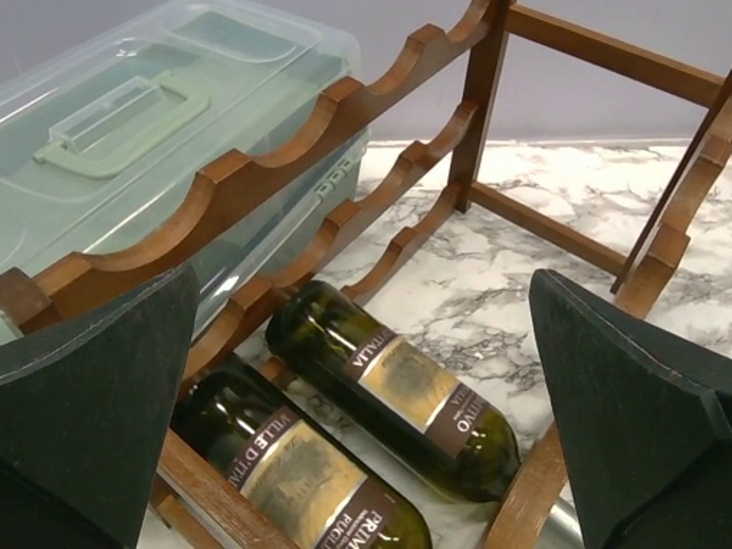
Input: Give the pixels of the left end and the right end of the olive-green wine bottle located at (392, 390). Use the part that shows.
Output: (285, 302) and (509, 485)
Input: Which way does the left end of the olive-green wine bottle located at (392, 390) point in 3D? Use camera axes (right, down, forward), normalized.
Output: x=-0.77, y=-0.57, z=0.29
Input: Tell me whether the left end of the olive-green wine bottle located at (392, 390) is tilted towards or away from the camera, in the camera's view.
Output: away from the camera
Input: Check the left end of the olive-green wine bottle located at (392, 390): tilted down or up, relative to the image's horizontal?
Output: up
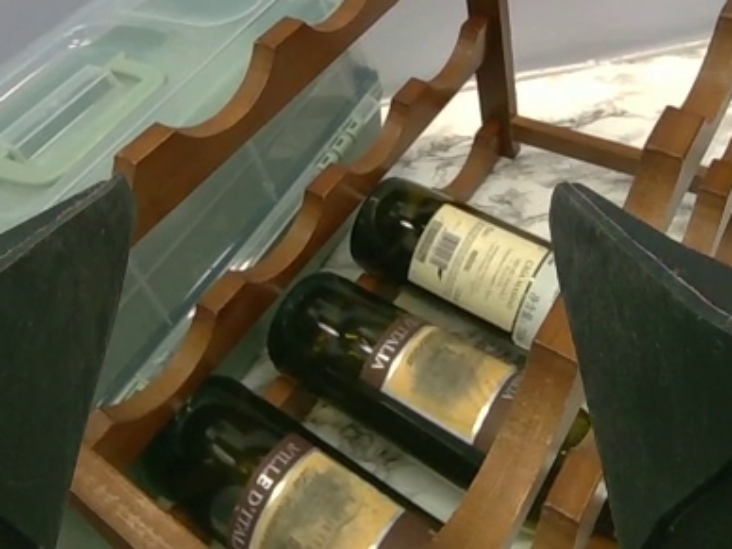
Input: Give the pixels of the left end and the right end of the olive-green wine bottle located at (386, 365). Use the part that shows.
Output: (282, 300) and (497, 434)
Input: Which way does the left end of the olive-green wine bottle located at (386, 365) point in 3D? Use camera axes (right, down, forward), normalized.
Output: x=-0.77, y=-0.42, z=0.48
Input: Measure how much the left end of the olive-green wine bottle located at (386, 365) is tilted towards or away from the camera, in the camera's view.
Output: 25° away from the camera
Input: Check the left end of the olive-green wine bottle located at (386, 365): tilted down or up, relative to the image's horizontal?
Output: up
